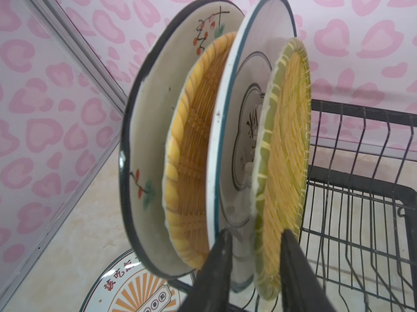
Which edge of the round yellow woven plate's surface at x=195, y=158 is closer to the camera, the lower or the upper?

Upper

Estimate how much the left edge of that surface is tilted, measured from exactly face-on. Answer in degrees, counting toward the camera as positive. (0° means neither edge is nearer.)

52

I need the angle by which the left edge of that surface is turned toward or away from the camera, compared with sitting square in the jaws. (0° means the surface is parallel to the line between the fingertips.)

Toward by 64 degrees

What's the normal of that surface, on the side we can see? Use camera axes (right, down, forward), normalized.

x=0.81, y=0.19, z=-0.56

